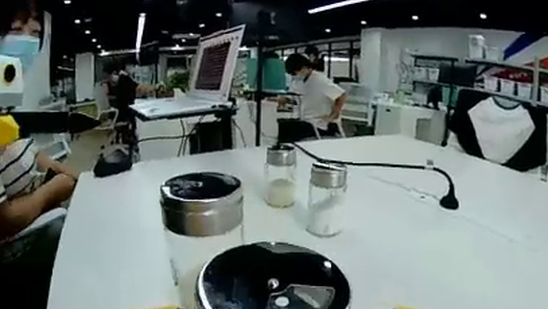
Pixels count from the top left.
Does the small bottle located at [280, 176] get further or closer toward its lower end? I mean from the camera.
Further.
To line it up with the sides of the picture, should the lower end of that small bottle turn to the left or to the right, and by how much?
Turn it 1 degree right.
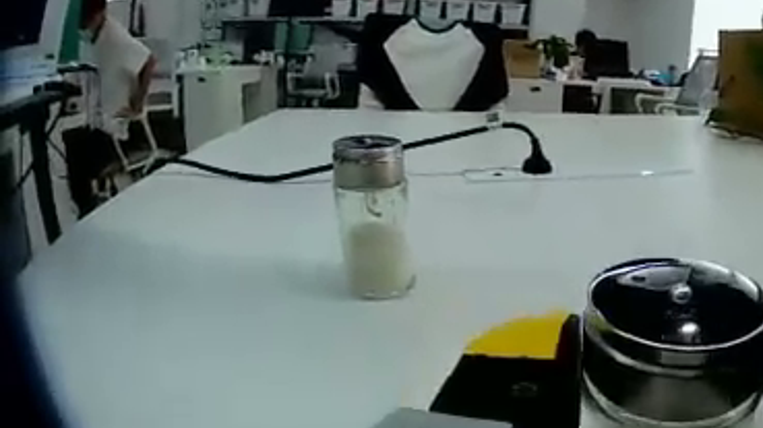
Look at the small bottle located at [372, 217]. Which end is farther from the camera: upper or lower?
Lower.
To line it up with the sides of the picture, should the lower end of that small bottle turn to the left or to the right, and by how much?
Turn it 6 degrees left.
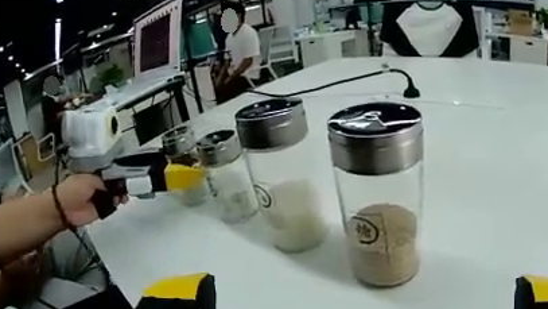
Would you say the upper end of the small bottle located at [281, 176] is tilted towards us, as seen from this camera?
Yes.
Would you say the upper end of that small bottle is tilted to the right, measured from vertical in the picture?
No.
